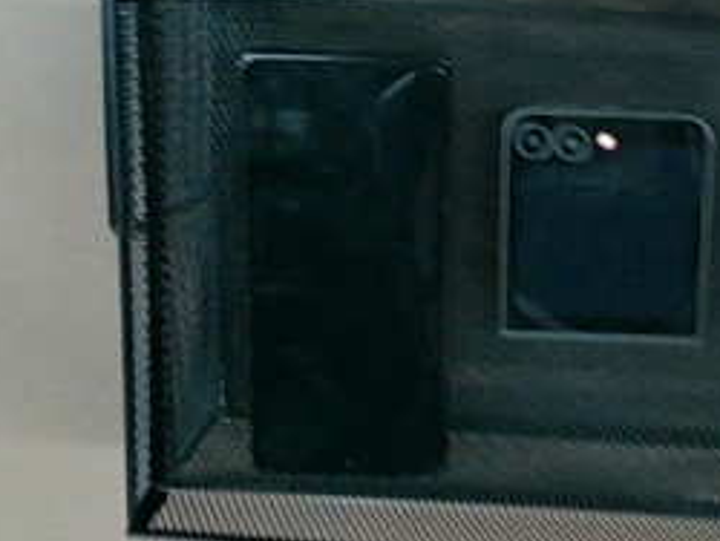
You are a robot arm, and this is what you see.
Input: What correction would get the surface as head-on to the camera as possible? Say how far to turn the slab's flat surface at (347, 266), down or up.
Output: turn it 18 degrees up
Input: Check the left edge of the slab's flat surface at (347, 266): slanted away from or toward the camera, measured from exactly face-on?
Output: away
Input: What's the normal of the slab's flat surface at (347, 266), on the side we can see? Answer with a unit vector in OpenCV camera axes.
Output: x=-0.18, y=0.30, z=-0.94
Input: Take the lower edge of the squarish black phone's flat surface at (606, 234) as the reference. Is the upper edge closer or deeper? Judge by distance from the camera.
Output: closer
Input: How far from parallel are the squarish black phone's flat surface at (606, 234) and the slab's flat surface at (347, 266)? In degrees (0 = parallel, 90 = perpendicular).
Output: 3 degrees
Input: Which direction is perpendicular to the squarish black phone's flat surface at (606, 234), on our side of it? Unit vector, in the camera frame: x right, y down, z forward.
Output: x=-0.24, y=0.29, z=-0.93
